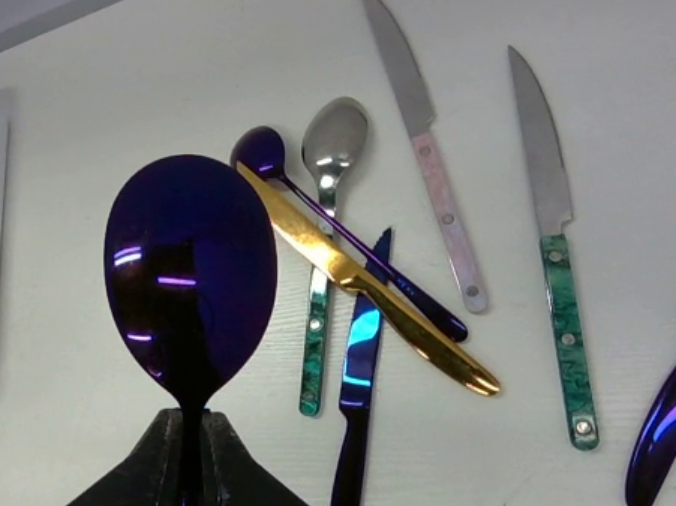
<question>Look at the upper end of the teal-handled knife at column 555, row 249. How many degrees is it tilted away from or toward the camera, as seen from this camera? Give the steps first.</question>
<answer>Ends: upper column 523, row 42; lower column 585, row 449
Axis, lower to upper (right, down, forward): x=-0.08, y=-0.94, z=0.33
Result: 18° away</answer>
